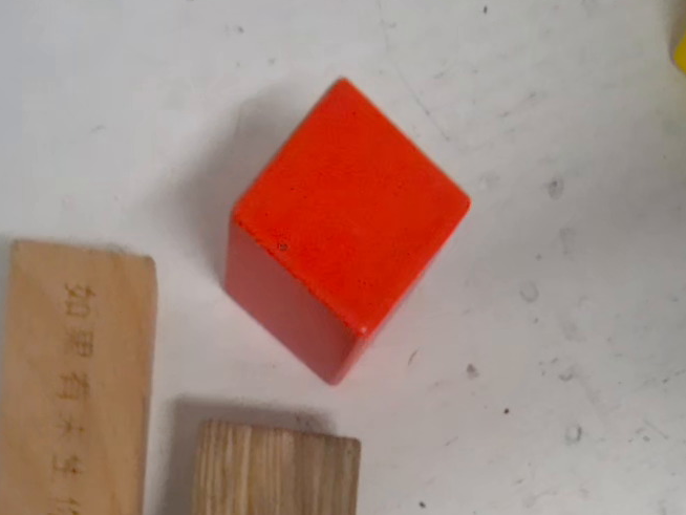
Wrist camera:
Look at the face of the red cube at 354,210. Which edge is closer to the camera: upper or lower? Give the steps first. Normal (right, down, forward): [0.18, -0.40, -0.90]
Result: the lower edge
